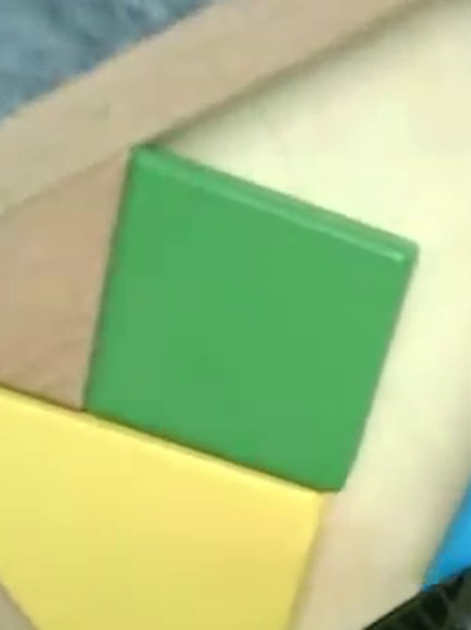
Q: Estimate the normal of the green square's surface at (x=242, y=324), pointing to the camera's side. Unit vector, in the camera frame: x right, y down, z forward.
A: x=-0.34, y=0.20, z=-0.92
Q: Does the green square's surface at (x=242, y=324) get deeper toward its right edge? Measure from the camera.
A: no
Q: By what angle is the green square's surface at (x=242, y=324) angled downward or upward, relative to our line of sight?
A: 13 degrees down
